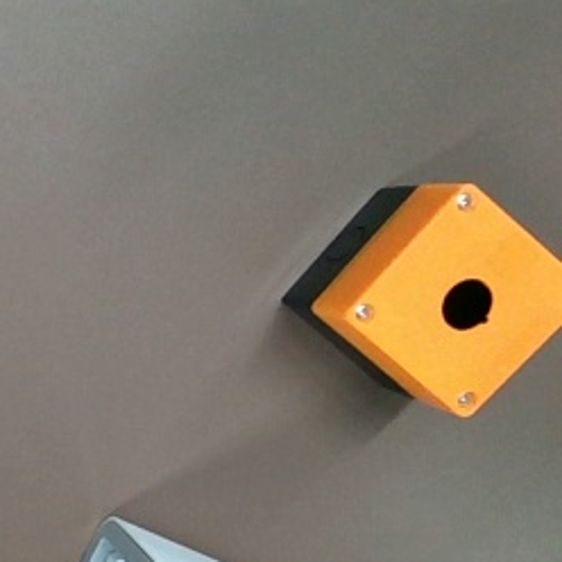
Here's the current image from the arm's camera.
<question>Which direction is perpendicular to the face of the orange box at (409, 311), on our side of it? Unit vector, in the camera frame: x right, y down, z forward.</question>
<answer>x=0.40, y=0.10, z=-0.91</answer>
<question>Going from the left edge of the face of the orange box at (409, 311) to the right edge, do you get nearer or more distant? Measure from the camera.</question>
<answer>more distant</answer>
